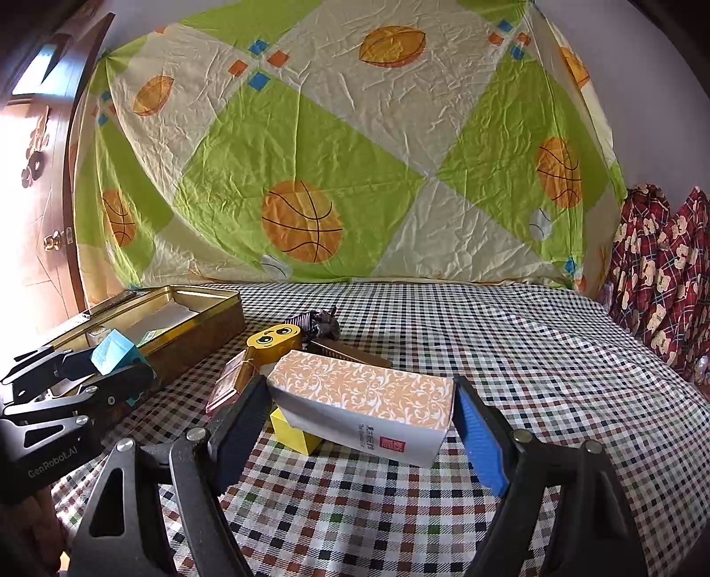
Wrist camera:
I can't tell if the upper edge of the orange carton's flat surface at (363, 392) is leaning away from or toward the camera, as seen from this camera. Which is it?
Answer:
Away
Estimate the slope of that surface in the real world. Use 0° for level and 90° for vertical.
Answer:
16°
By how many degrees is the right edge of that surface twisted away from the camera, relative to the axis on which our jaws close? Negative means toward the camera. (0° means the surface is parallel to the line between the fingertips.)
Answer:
-4
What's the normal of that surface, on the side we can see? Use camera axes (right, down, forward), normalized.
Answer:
[-0.07, -0.83, -0.55]
